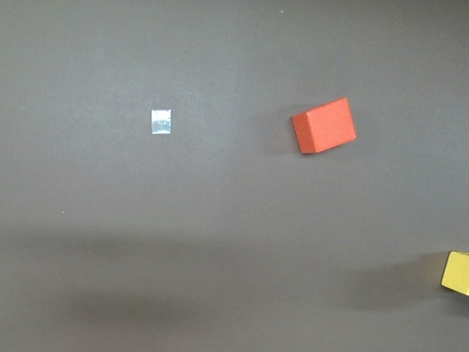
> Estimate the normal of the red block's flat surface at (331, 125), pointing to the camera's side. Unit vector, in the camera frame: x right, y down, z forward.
(0.21, 0.02, -0.98)
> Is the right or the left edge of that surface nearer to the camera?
left
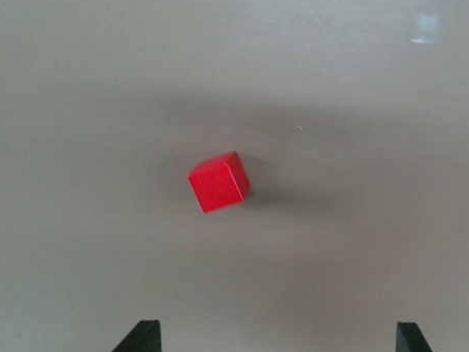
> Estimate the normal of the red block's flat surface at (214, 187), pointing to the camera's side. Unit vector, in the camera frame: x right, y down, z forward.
(-0.18, 0.31, -0.93)
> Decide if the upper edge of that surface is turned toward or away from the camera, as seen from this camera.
toward
